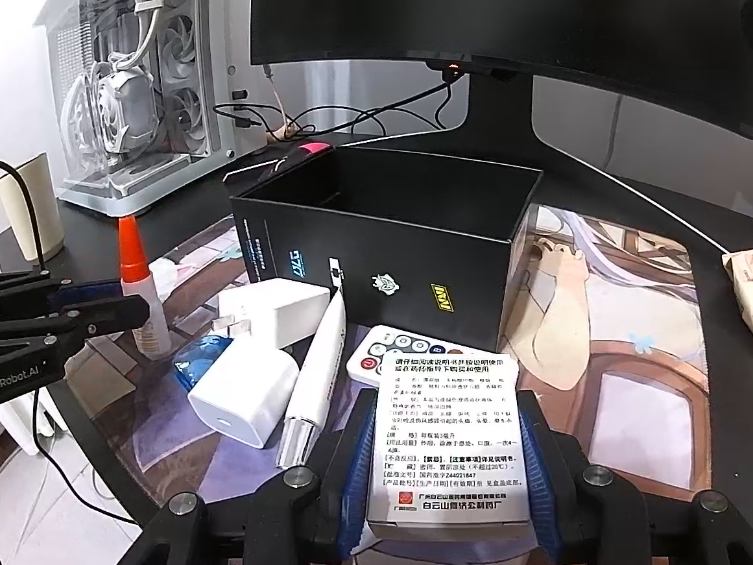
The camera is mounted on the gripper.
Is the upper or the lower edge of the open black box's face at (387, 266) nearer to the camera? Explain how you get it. Normal (right, down, forward): (-0.49, 0.51, -0.71)
Result: The upper edge
